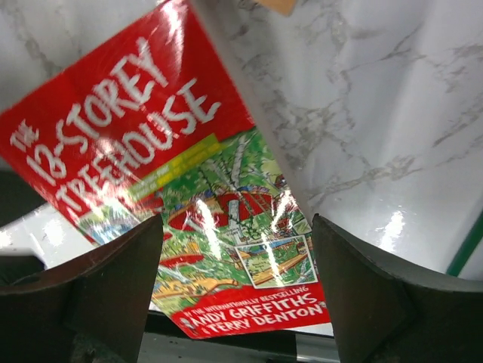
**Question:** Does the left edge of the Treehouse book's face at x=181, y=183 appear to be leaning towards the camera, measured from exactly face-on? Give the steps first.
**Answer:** Normal (right, down, forward): (-0.16, 0.58, -0.80)
Result: No.

